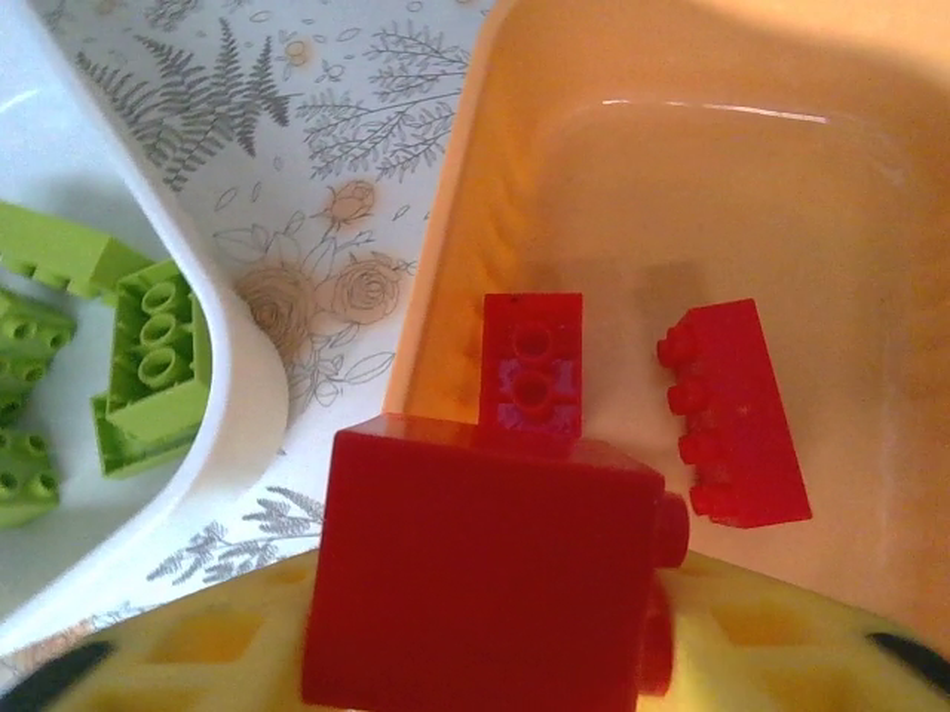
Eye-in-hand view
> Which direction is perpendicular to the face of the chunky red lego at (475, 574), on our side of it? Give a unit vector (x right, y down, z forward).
[-0.04, -0.02, -1.00]
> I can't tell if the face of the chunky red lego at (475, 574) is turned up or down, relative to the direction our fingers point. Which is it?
Up
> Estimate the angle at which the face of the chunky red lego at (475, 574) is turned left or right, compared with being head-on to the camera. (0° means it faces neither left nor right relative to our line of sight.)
2° left
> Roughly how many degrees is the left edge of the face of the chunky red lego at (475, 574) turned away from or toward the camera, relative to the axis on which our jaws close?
2° away
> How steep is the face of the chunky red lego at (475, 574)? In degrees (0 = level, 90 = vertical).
14°
